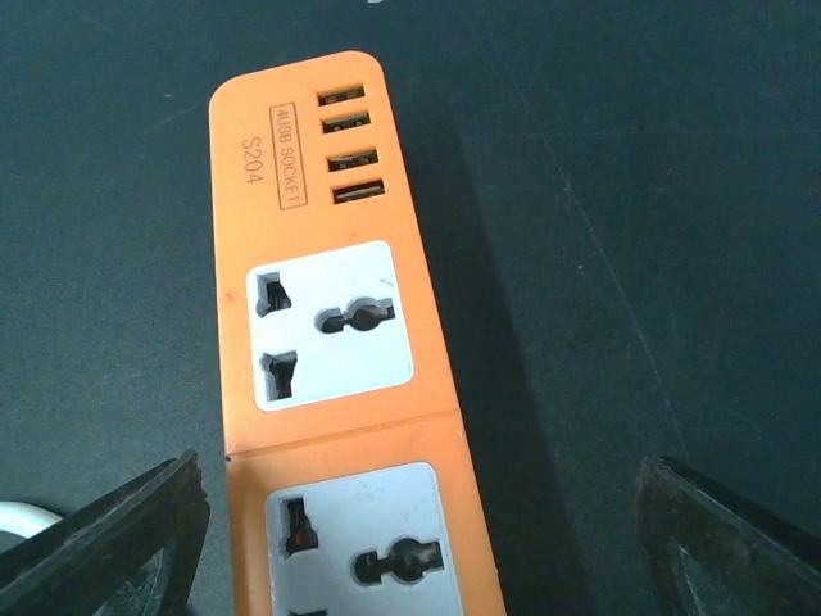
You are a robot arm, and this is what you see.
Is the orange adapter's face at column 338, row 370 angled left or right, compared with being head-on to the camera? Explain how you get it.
Normal (right, down, forward): (-0.08, -0.37, -0.93)
Result: left
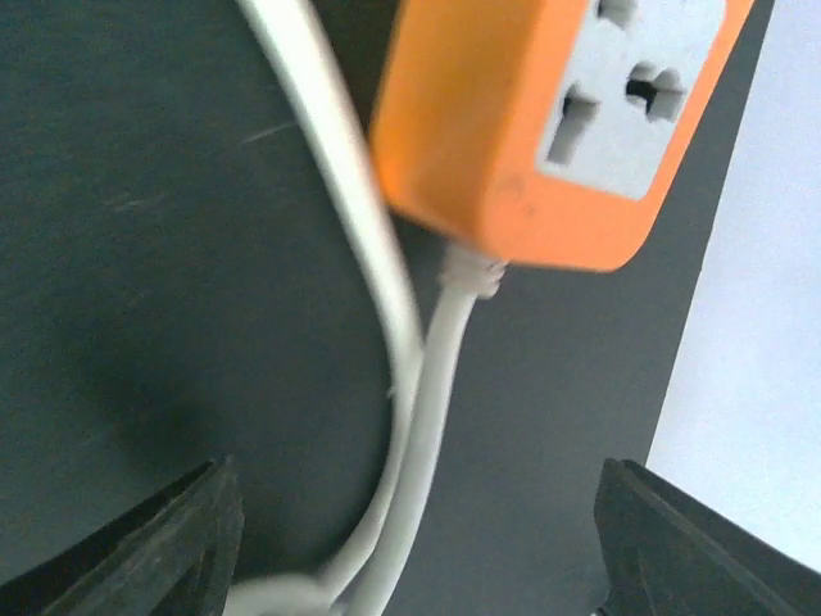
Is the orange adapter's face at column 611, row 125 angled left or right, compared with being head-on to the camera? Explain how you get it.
Normal (right, down, forward): (0.50, 0.47, -0.73)
Result: right
